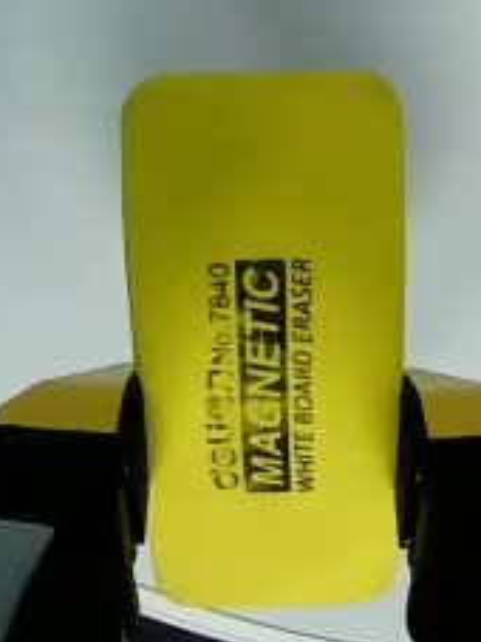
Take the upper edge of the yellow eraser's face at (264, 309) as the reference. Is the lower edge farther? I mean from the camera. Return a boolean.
true

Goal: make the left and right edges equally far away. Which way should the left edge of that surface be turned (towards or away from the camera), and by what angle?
0°

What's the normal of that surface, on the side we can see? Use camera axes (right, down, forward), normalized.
[-0.04, 0.17, -0.98]

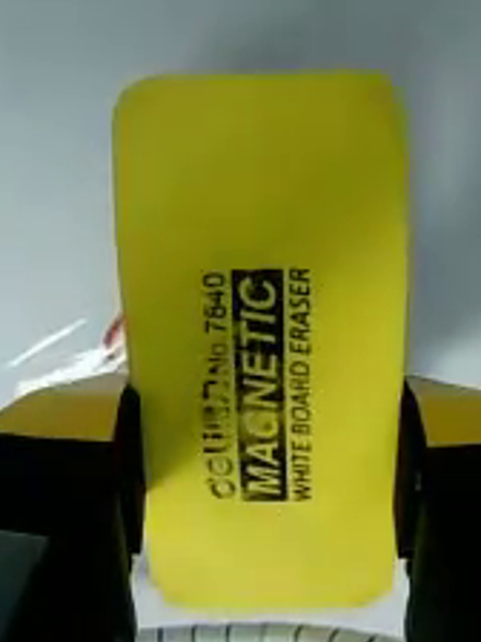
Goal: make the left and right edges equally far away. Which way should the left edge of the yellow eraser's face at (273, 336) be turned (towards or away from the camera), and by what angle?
0°

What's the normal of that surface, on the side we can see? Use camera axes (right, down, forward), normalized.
[-0.06, 0.28, -0.96]

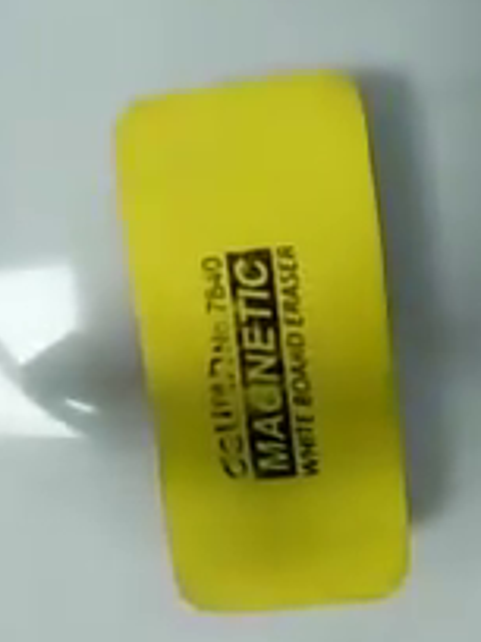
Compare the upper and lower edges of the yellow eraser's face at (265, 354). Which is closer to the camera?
upper

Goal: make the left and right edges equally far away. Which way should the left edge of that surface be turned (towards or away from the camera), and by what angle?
turn it 6° towards the camera

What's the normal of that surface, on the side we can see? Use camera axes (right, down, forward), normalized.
[-0.13, 0.13, -0.98]

